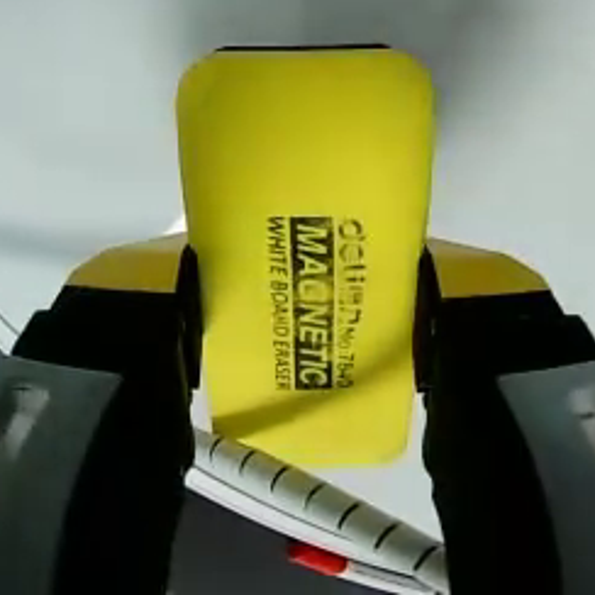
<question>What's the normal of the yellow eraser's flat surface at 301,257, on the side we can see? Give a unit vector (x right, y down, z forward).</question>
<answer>[0.00, 0.51, -0.86]</answer>
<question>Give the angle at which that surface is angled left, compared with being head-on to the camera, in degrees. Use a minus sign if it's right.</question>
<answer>0</answer>
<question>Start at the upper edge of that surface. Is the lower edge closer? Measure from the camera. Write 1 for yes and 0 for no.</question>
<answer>0</answer>
